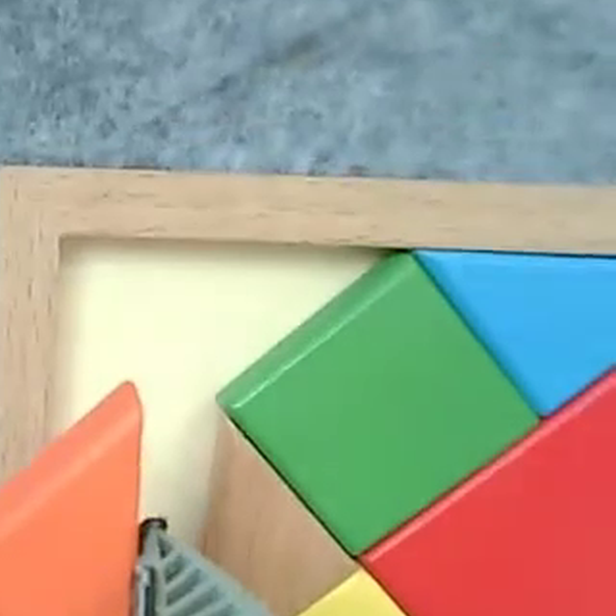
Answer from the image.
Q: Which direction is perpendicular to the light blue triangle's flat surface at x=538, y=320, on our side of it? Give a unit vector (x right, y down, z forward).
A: (0.28, 0.15, -0.95)
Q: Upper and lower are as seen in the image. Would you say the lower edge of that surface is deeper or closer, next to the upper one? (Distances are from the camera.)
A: Deeper
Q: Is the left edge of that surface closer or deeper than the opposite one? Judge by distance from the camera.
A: Closer
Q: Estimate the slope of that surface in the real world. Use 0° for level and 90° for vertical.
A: 1 degree
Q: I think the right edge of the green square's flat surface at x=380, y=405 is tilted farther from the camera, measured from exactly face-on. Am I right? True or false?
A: True
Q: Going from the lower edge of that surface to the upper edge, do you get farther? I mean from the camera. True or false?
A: False
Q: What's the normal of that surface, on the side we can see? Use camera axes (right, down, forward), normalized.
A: (0.30, 0.14, -0.94)
